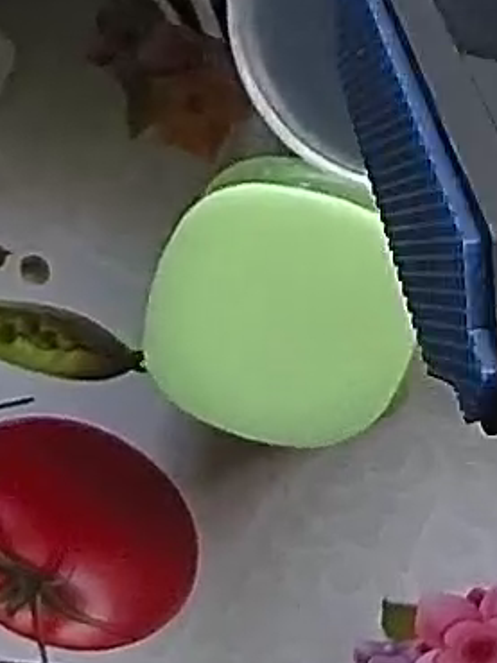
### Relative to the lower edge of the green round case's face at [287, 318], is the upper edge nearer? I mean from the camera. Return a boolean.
True

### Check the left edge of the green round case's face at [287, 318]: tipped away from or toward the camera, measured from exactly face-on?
Away from the camera.

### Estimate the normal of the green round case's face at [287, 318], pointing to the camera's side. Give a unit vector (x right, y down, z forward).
[-0.20, 0.17, -0.96]

